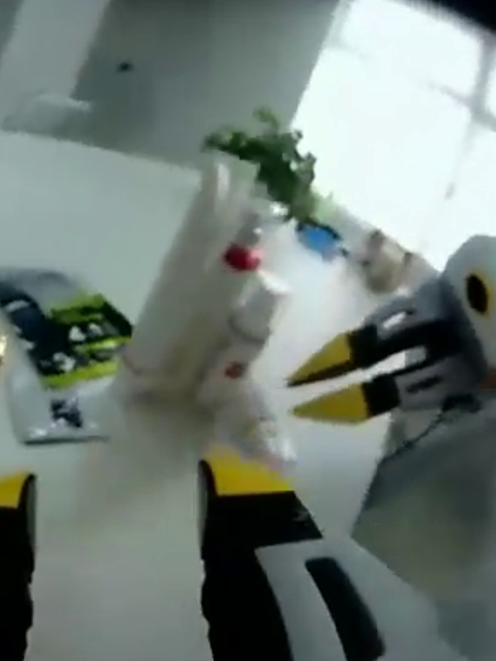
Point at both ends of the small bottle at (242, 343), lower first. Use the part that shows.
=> (206, 407) and (275, 277)
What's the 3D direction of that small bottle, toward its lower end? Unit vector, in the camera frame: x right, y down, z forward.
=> x=-0.43, y=0.82, z=0.38
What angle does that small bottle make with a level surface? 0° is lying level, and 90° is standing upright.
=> 85 deg
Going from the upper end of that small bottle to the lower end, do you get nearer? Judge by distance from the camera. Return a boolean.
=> false
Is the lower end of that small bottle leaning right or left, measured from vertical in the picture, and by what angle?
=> left by 28 deg
